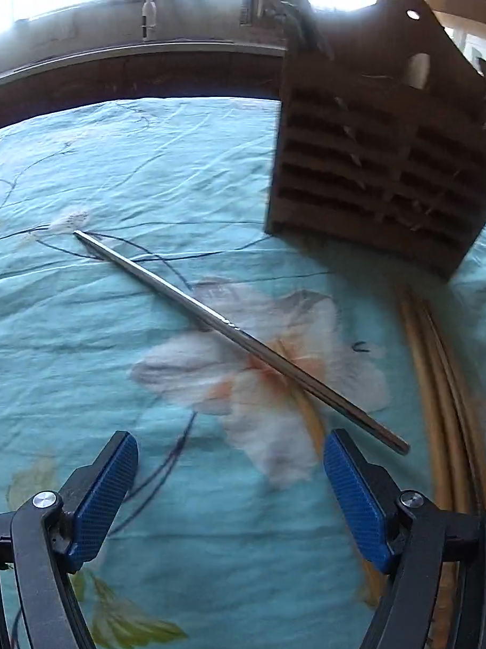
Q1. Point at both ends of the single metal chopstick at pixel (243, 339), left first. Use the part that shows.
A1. (74, 231) and (408, 451)

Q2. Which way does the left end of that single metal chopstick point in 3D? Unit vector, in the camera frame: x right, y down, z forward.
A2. (-0.81, -0.52, 0.29)

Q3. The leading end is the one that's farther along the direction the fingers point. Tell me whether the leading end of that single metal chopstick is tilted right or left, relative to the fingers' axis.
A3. left

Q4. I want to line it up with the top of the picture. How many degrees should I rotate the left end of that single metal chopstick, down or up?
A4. turn it 33 deg down

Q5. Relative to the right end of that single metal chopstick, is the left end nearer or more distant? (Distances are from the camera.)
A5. more distant

